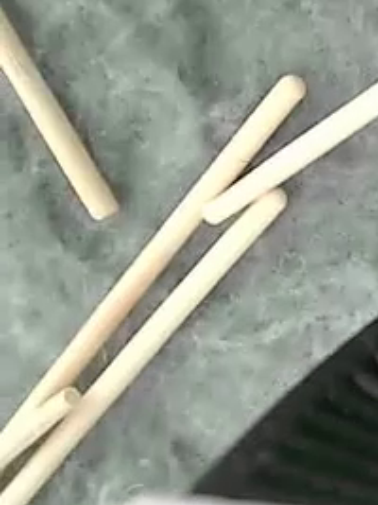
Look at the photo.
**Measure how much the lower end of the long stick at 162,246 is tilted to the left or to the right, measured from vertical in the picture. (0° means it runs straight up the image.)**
Left by 38 degrees

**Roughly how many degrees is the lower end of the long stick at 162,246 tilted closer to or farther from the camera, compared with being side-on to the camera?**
Farther by 31 degrees

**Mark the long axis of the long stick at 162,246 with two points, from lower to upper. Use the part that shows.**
5,447 and 298,77

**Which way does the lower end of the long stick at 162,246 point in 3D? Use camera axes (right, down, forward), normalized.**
[-0.51, 0.71, 0.49]

